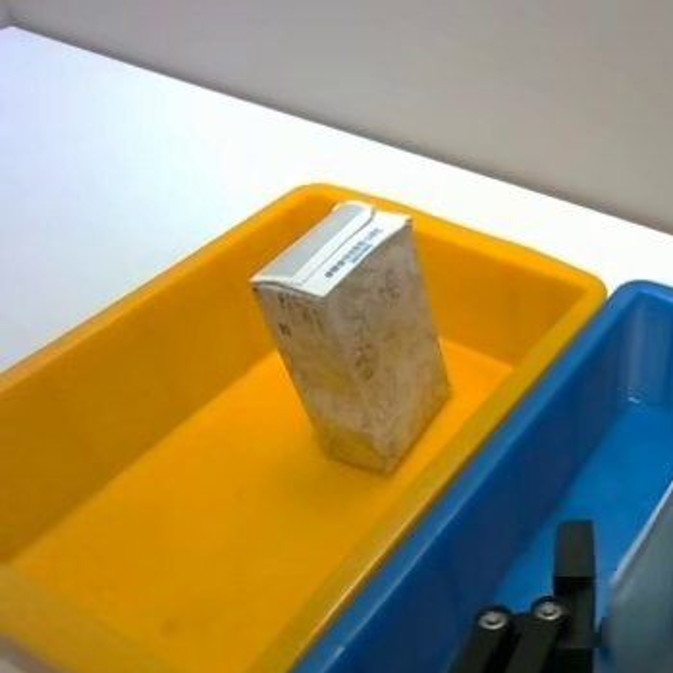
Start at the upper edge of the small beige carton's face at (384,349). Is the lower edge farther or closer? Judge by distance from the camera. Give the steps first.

Normal (right, down, forward): [0.77, 0.20, -0.60]
Result: Farther.

